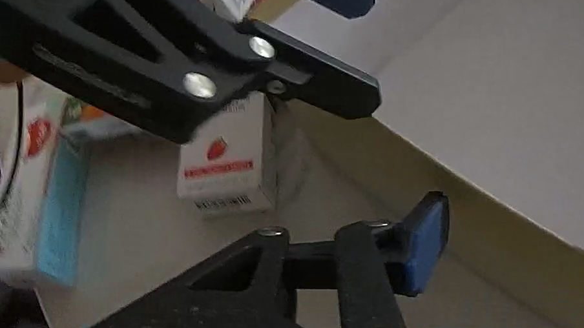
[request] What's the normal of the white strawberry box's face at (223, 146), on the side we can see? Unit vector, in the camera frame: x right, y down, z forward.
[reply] x=-0.32, y=-0.44, z=-0.84
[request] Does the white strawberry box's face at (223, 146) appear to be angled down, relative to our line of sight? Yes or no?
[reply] no
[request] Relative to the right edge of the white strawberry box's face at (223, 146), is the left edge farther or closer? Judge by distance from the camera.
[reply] farther
